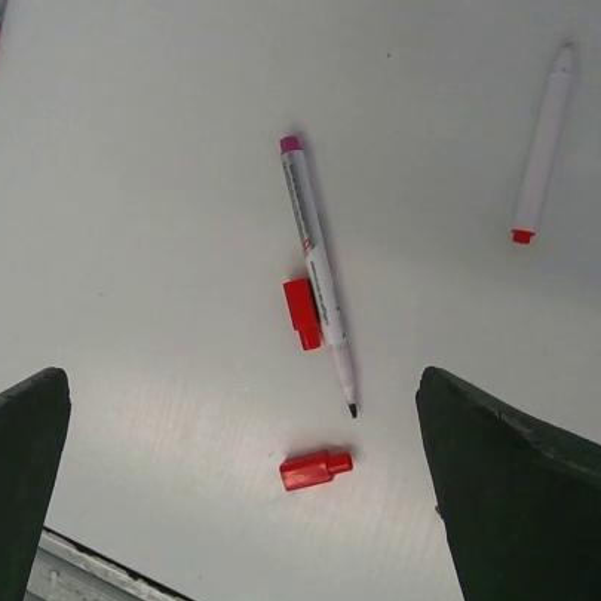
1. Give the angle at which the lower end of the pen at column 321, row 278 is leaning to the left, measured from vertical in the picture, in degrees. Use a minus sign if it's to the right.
-14
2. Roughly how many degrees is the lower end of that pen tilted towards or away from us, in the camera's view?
Towards by 2°.
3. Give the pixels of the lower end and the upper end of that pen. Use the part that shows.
column 356, row 417 and column 286, row 137
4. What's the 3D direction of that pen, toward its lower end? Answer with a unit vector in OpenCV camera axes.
x=0.24, y=0.97, z=0.00
